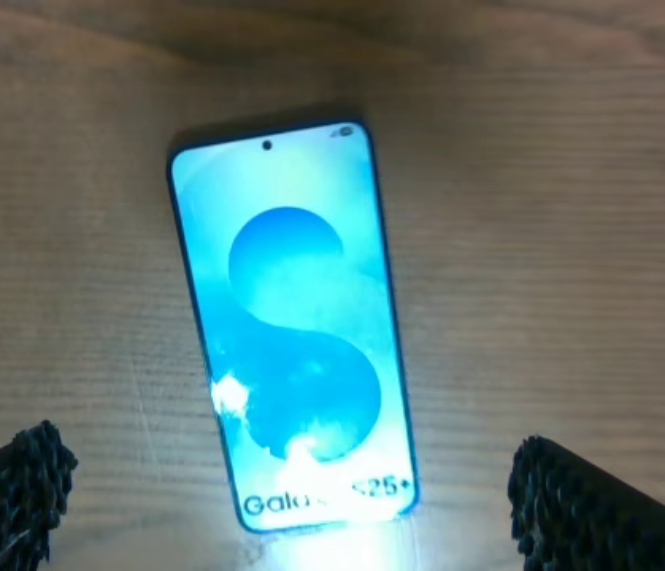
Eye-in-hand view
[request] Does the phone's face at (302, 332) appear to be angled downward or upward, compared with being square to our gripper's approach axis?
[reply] Up
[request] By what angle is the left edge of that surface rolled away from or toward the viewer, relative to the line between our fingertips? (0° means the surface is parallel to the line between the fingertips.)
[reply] Toward by 1 degree
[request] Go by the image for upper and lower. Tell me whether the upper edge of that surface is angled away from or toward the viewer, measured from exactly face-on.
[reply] Toward
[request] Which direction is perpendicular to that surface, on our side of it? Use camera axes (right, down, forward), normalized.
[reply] x=0.09, y=0.17, z=-0.98
